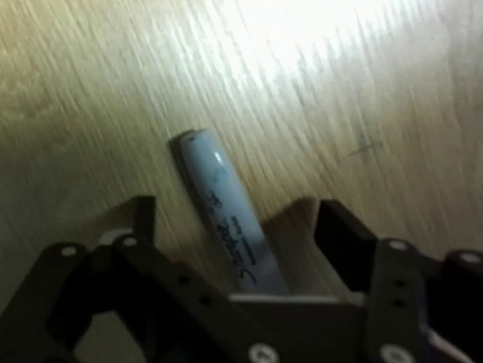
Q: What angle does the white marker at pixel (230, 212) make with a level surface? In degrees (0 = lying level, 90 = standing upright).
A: 0°.
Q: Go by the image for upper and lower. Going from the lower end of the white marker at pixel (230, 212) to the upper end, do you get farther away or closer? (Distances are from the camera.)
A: Closer.
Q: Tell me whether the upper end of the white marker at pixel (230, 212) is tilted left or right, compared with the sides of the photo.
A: Left.
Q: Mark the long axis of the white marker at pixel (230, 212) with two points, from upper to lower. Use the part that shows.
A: (192, 131) and (272, 301)
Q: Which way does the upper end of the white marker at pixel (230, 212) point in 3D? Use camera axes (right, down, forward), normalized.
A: (-0.39, -0.87, -0.31)
